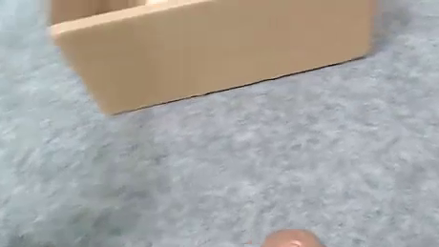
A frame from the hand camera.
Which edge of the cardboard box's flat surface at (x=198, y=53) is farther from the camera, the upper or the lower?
lower

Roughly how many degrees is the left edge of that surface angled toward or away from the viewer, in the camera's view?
5° toward

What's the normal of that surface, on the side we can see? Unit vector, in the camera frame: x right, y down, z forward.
(0.10, 0.73, -0.67)

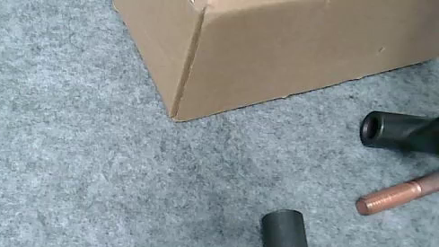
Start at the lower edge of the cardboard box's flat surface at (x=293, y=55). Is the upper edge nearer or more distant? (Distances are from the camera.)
nearer

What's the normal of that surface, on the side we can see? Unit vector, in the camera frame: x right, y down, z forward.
(0.42, 0.79, -0.45)

